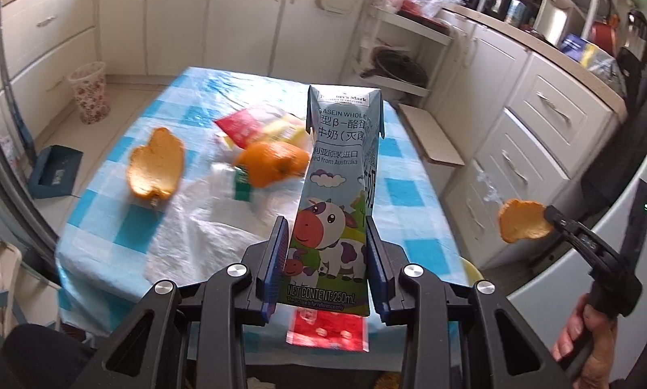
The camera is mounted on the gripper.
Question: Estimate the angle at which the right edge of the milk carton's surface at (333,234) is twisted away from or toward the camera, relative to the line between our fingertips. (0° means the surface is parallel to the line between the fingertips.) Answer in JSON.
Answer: {"direction": "toward", "degrees": 7}

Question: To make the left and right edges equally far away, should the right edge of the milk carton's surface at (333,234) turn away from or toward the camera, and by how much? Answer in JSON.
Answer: {"turn": "away", "degrees": 4}

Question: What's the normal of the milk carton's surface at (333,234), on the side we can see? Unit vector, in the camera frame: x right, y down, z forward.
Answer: (-0.10, -0.27, -0.96)

